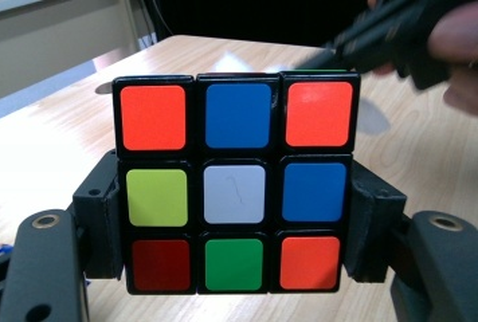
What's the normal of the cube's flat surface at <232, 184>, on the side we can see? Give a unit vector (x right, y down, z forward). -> x=0.12, y=0.18, z=-0.98
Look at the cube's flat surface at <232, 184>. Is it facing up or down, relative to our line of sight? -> Down.
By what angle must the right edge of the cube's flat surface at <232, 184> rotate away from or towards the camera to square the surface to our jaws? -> Turn it 2° away from the camera.
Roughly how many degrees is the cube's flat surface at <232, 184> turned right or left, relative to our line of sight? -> 6° right.
